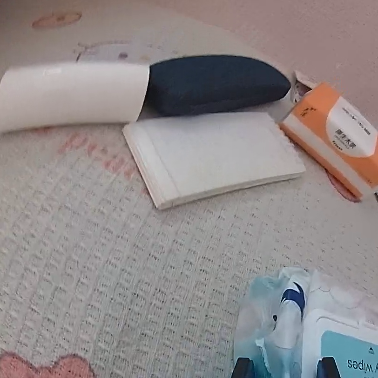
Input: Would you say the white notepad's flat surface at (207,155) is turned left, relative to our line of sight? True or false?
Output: False
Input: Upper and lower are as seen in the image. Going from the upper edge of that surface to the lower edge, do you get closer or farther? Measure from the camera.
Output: Closer
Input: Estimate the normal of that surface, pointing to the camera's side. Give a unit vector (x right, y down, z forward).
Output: x=0.29, y=-0.59, z=-0.76
